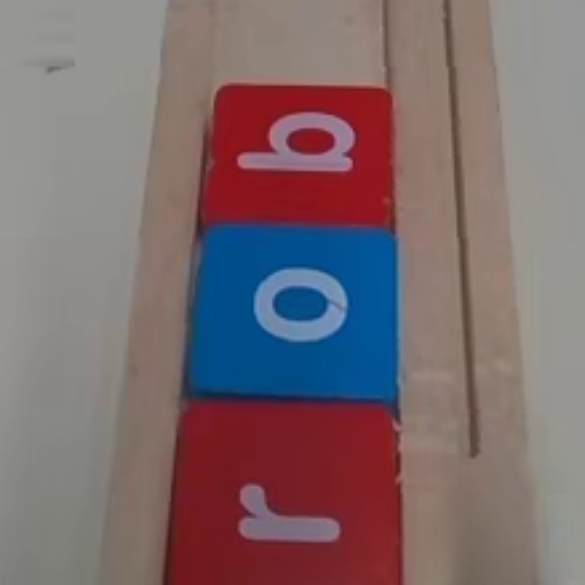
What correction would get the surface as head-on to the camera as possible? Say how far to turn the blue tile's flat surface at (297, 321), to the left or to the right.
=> Turn it to the left by 1°.
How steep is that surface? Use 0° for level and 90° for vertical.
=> 0°.
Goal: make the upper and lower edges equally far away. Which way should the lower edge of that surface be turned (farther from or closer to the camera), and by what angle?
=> Turn it farther from the camera by 32°.
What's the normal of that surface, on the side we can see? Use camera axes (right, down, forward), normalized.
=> [0.01, -0.56, -0.83]
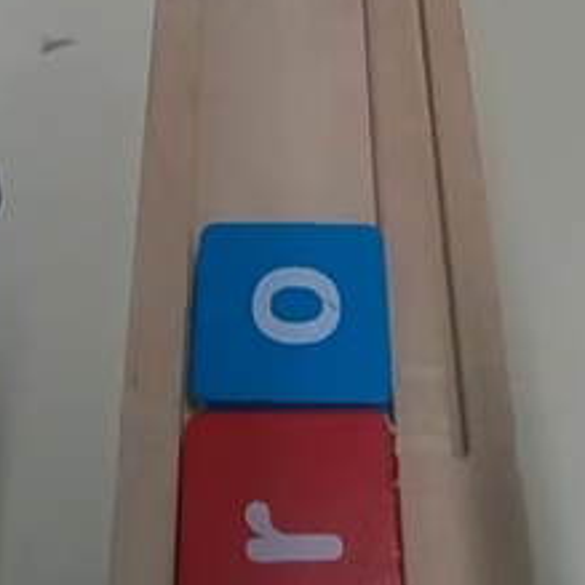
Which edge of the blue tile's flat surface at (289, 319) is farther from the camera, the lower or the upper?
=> The upper edge.
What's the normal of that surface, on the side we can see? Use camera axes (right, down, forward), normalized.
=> [0.02, -0.41, -0.91]
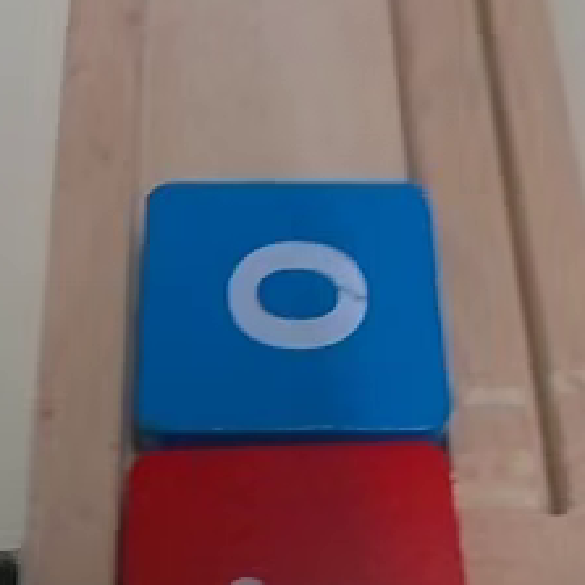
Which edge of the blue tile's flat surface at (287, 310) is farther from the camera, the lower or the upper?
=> The upper edge.
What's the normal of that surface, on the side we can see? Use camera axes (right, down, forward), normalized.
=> [0.03, -0.57, -0.82]
